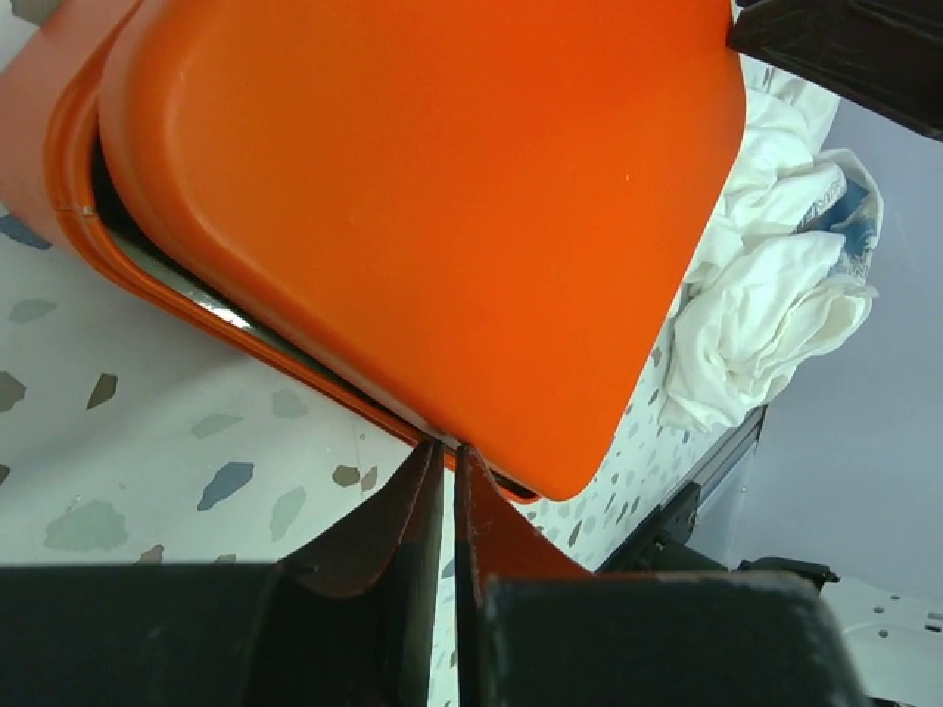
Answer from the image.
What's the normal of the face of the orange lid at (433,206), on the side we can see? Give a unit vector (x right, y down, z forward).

(0.71, 0.19, -0.68)

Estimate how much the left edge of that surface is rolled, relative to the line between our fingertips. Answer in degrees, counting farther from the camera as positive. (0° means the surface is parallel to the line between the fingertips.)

-45

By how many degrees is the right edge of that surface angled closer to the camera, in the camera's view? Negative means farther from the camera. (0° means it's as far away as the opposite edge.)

-42

